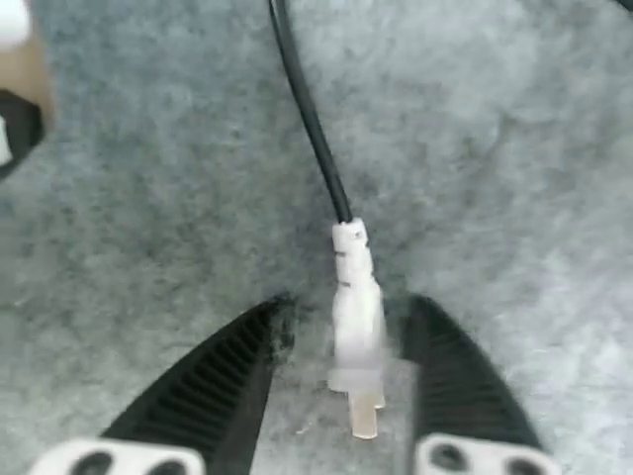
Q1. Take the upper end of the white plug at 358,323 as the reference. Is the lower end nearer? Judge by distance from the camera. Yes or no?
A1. No.

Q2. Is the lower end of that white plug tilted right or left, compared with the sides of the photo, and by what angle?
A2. 4 deg right.

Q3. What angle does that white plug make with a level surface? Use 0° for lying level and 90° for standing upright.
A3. 9 deg.

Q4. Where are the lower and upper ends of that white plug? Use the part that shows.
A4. 367,438 and 350,219

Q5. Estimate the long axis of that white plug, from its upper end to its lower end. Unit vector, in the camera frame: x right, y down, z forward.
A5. [0.09, 0.98, 0.18]

